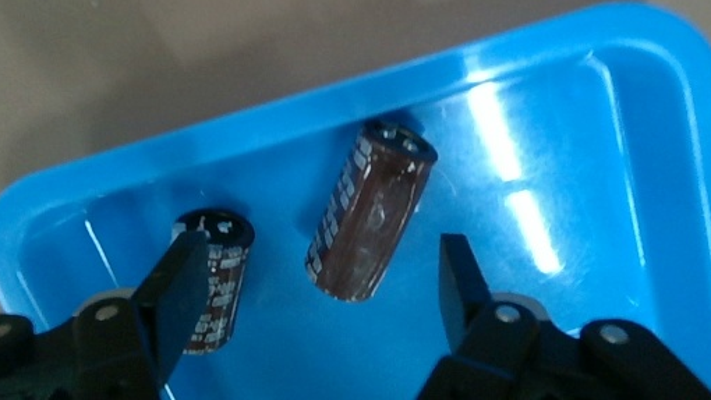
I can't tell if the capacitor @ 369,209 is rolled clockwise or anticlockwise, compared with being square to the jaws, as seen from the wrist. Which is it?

Clockwise

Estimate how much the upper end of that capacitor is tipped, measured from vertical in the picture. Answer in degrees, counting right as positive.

22

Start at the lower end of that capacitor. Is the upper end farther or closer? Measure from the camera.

Closer

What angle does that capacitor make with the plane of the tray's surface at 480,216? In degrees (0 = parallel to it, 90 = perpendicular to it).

1°

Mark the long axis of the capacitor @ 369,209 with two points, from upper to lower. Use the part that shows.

403,127 and 334,296

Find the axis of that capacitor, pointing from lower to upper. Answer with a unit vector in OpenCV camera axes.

(0.34, -0.84, -0.43)

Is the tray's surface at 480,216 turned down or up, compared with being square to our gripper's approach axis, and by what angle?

Down by 10°

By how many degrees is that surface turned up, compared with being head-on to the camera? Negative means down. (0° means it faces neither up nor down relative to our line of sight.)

-30

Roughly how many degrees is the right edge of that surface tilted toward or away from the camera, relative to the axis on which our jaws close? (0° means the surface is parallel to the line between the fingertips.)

0°

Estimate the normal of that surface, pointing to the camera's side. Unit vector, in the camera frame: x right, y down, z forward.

(0.00, 0.47, -0.88)

